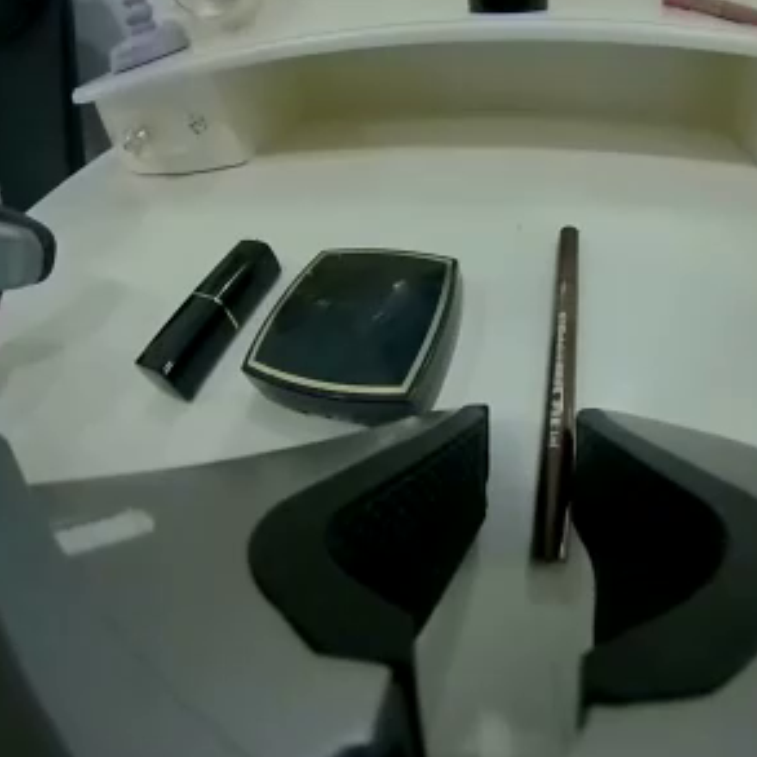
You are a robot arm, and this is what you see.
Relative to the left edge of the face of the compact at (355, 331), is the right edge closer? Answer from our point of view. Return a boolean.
True
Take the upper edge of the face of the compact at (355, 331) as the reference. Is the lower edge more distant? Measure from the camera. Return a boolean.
False
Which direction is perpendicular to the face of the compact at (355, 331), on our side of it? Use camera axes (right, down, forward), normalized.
x=-0.30, y=-0.51, z=-0.81
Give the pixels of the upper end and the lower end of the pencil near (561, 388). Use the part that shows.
(569, 228) and (548, 563)
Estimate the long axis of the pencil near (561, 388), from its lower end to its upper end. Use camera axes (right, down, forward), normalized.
x=0.33, y=-0.85, z=0.40
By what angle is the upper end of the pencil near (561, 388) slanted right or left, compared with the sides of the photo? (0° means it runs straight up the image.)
Right by 4°
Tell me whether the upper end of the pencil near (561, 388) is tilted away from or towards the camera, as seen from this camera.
Away
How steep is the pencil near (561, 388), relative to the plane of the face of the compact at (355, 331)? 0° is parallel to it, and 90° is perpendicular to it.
1°
